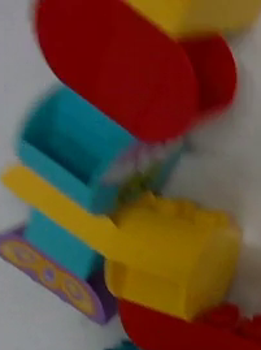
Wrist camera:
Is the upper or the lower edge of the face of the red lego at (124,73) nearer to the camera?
upper
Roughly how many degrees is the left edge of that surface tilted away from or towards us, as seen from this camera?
34 deg away
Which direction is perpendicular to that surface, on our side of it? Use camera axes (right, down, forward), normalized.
x=-0.55, y=0.27, z=-0.79
